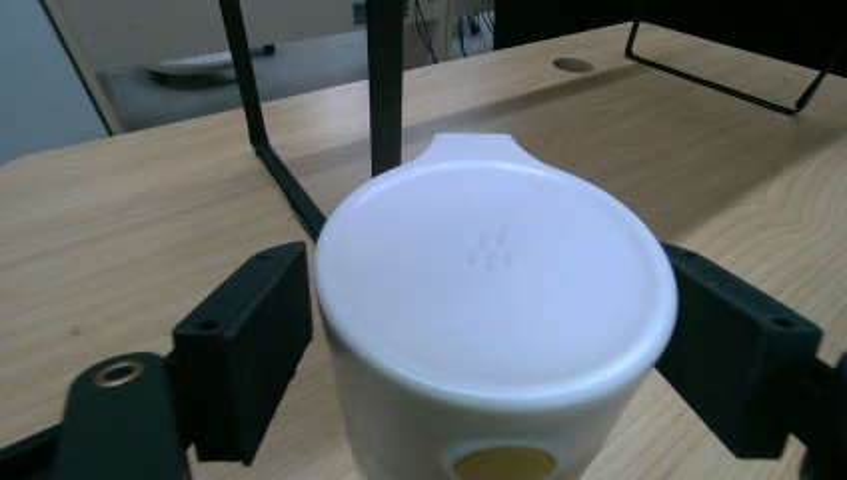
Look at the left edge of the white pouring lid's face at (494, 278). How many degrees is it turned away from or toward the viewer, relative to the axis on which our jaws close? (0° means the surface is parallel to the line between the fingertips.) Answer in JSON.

{"direction": "none", "degrees": 0}

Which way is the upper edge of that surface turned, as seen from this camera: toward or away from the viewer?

away

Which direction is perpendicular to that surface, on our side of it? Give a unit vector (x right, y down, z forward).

[0.01, -0.73, -0.69]

